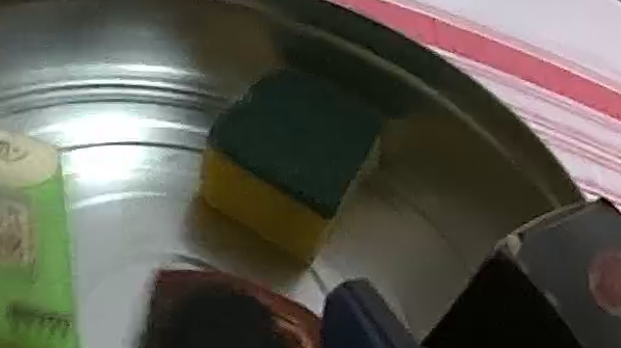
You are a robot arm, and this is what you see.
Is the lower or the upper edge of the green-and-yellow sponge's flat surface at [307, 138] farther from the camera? upper
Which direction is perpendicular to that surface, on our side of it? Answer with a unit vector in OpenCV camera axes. [0.33, -0.70, -0.63]
